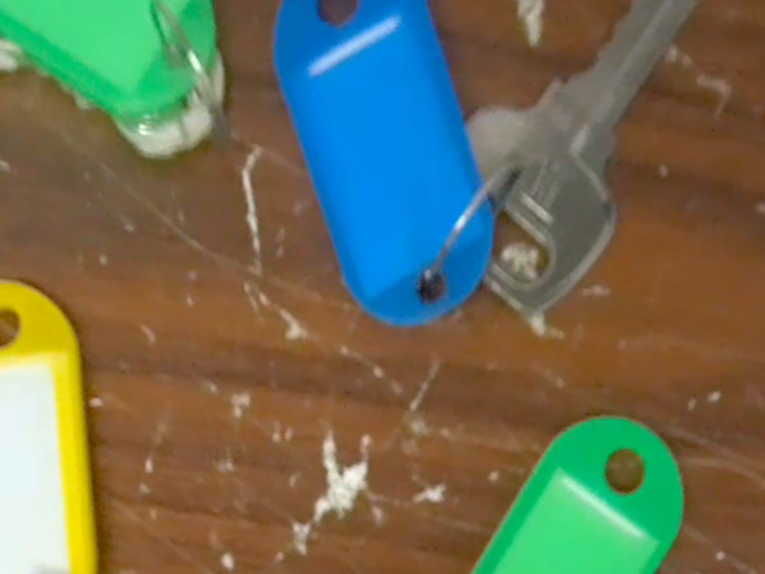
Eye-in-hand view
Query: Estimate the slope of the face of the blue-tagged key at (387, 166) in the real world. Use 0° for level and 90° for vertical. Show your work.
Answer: Normal (right, down, forward): x=-0.03, y=-0.35, z=-0.94
Up: x=0.03, y=-0.46, z=-0.89
Result: 8°.
